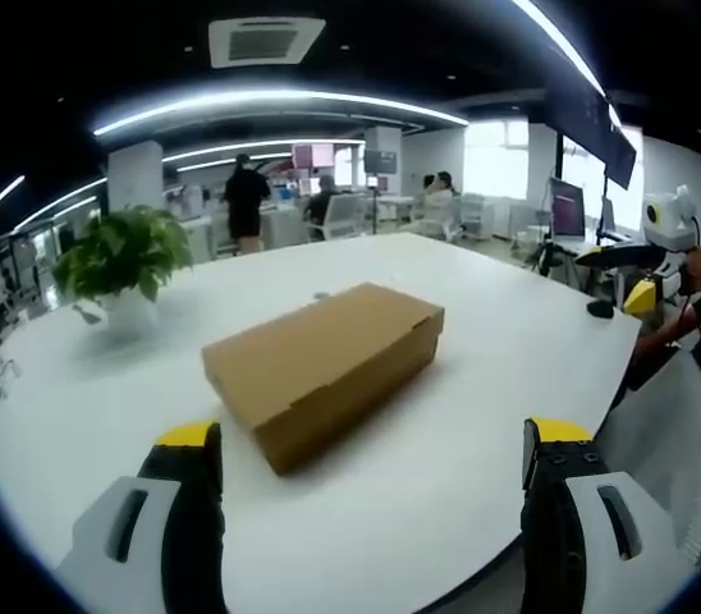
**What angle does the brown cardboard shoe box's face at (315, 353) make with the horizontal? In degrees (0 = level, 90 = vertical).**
1°.

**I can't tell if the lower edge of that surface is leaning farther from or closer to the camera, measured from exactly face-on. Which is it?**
Closer to the camera.

